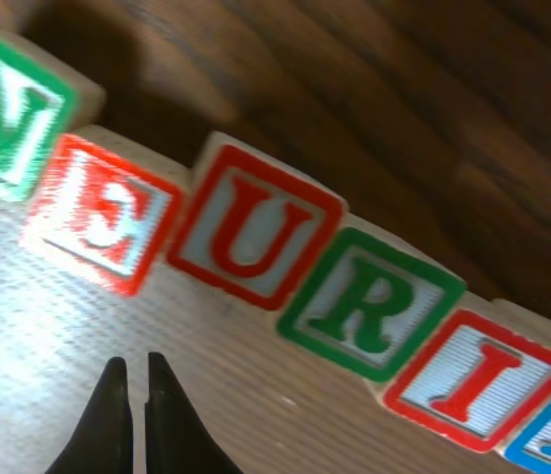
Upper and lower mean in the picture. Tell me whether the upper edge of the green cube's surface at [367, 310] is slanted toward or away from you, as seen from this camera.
Toward
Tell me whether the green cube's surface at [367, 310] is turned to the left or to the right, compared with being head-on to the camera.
Right
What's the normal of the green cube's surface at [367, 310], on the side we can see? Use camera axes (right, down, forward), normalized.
[0.19, 0.30, -0.94]
